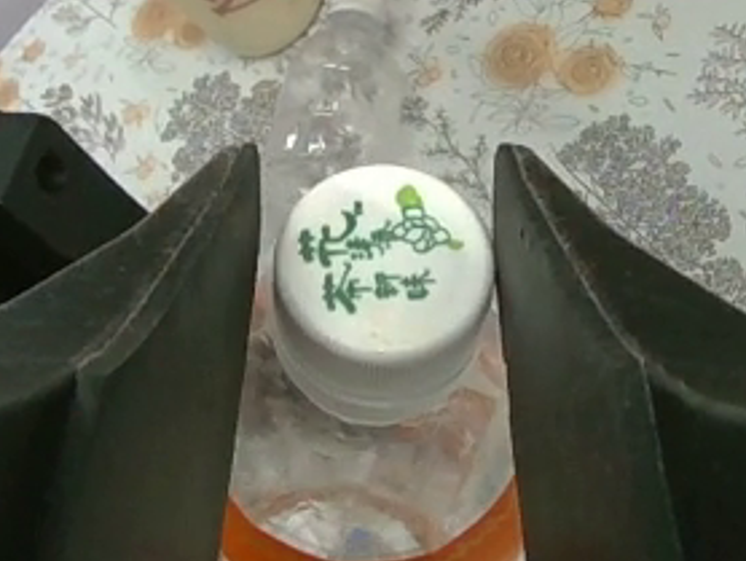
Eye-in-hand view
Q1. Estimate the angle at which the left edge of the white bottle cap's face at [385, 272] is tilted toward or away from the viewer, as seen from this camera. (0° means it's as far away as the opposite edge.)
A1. Toward by 3 degrees

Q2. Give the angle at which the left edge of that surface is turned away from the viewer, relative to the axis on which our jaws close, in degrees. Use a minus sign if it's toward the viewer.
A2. -3

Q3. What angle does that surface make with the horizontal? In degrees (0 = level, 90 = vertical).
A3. 32 degrees

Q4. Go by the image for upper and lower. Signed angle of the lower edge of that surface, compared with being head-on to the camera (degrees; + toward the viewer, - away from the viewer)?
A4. 24

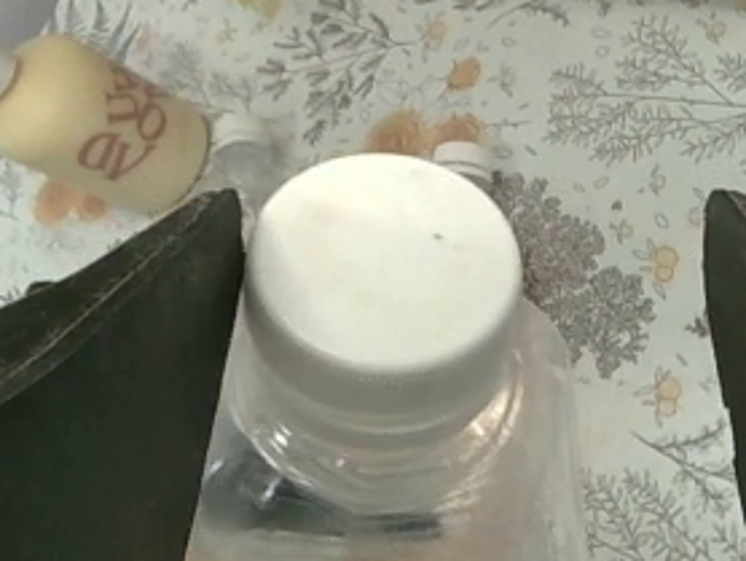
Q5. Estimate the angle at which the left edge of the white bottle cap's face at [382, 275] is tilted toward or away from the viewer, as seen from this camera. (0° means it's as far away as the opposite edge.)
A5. Toward by 3 degrees

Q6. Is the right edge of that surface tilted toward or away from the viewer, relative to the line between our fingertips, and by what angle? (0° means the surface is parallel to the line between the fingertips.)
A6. Away by 7 degrees

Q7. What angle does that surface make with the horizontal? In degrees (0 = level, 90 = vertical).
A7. 39 degrees

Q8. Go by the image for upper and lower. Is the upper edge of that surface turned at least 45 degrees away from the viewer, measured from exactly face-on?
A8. No

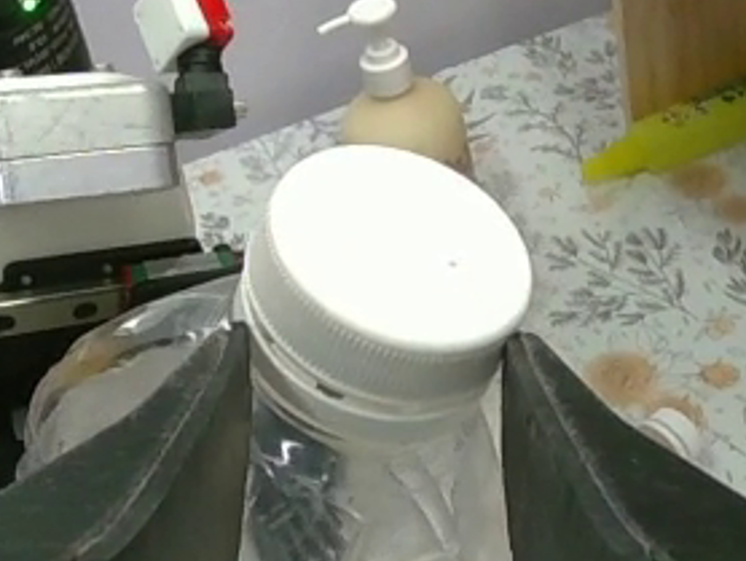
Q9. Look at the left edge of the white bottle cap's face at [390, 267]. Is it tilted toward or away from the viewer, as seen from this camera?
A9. Toward

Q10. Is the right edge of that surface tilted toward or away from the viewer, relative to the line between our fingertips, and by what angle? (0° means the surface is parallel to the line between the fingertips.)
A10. Away by 13 degrees

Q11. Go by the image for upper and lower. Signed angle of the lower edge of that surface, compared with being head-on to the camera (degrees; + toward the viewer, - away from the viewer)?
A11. 43

